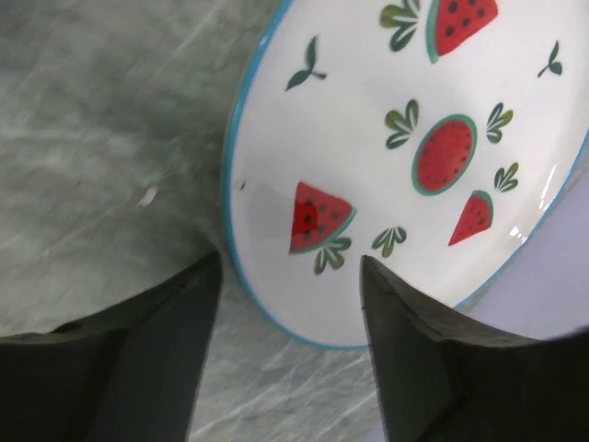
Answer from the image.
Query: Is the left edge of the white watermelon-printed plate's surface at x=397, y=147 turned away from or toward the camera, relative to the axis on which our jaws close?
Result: toward
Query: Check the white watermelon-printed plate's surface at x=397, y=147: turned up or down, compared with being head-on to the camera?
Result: down
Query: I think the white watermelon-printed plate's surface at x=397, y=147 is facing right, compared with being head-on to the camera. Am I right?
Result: yes
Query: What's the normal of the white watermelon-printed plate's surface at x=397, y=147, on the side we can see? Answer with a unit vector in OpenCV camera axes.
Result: x=0.43, y=0.46, z=-0.78
